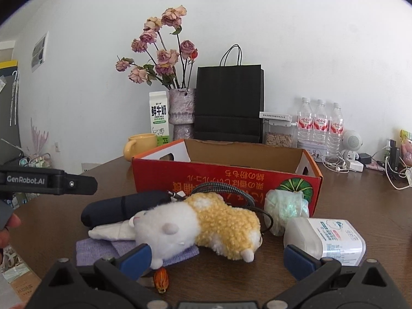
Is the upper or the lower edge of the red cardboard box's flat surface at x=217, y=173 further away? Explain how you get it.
Normal (right, down, forward): x=-0.34, y=0.26, z=-0.91
Result: Lower.

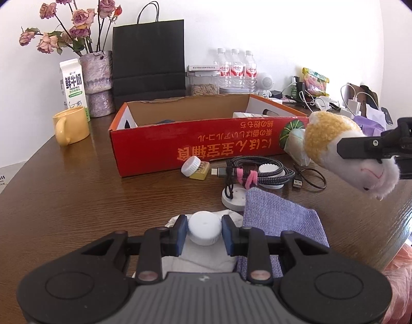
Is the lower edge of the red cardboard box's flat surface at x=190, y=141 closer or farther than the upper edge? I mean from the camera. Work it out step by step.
Normal (right, down, forward): x=0.29, y=0.50, z=-0.81
Result: Farther.

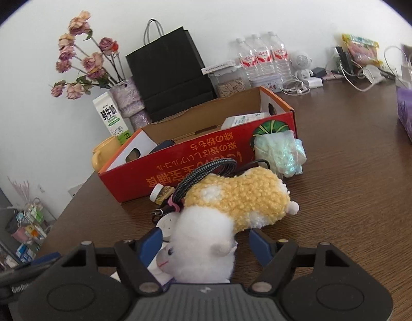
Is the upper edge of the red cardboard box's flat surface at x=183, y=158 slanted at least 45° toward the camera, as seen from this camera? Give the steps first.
Normal (right, down, forward): x=-0.05, y=0.54, z=-0.84
Result: No.

